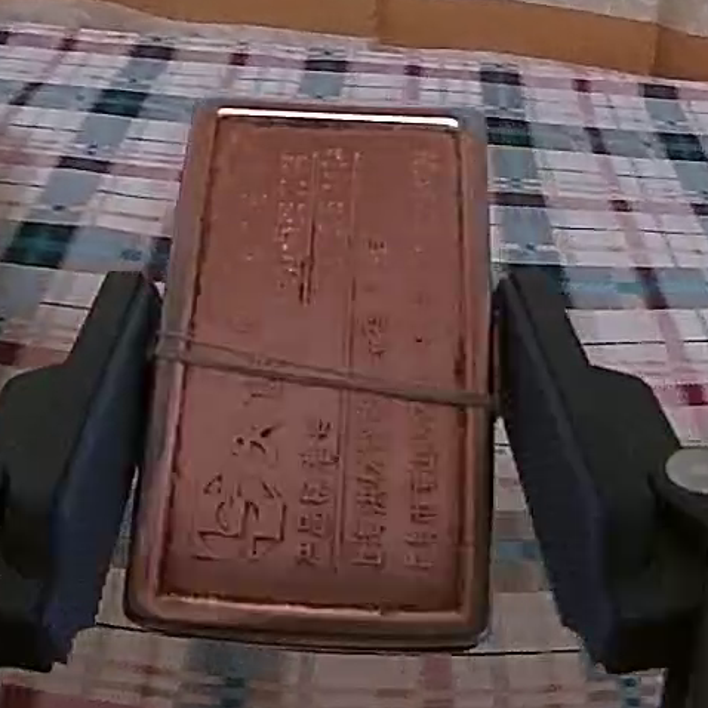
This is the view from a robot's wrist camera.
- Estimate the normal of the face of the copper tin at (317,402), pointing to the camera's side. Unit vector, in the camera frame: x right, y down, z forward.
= [0.07, -0.37, -0.93]
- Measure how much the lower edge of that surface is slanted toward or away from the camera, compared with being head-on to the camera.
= toward by 19°
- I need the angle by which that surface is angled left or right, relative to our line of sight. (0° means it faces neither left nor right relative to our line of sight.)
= right by 2°
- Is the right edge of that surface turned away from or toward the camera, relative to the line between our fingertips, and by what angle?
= away by 2°
